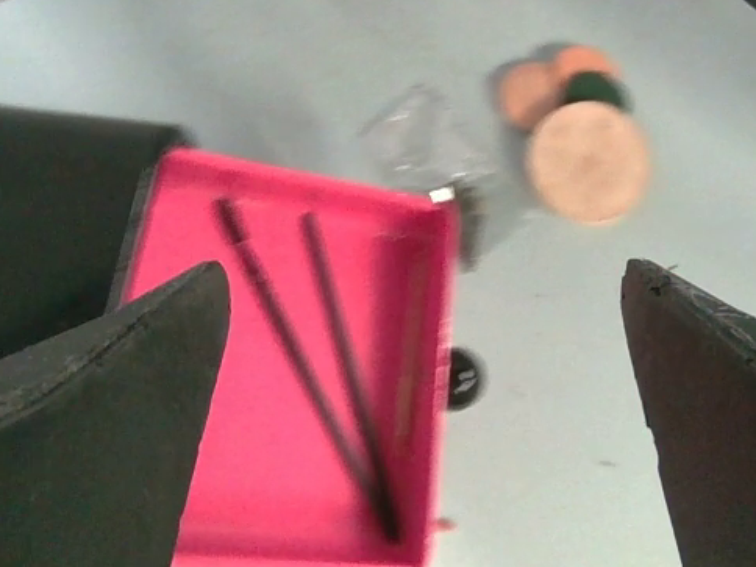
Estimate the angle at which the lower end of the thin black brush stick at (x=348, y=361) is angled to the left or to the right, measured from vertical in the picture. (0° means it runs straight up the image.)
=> Right by 16 deg
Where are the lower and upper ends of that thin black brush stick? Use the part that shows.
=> (x=394, y=523) and (x=306, y=213)
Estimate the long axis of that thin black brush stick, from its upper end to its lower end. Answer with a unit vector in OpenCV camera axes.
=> x=0.29, y=0.95, z=-0.14
